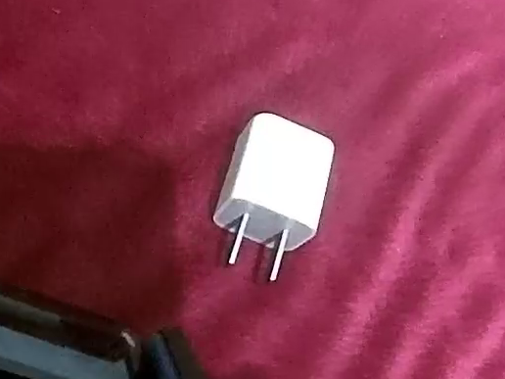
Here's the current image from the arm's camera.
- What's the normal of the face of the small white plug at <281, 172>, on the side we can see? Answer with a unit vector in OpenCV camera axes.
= [0.28, -0.35, -0.89]
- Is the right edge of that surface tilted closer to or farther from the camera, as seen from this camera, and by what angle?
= farther from the camera by 20 deg
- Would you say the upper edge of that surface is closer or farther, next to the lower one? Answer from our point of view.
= farther
